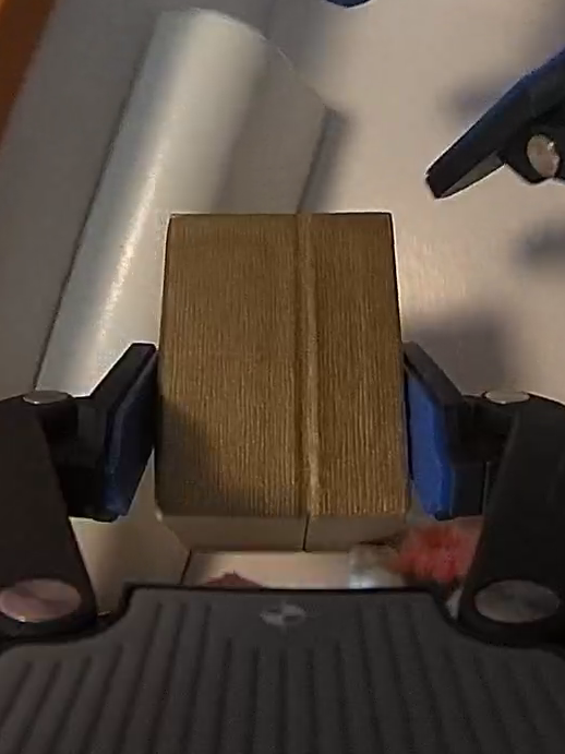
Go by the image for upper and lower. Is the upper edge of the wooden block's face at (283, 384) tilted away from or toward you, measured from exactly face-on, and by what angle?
Away by 15 degrees
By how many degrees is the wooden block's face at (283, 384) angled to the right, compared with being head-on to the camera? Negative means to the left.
0
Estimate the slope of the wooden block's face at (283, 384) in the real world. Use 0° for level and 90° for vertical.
19 degrees
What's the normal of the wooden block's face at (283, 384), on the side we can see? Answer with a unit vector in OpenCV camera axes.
(0.00, -0.27, -0.96)
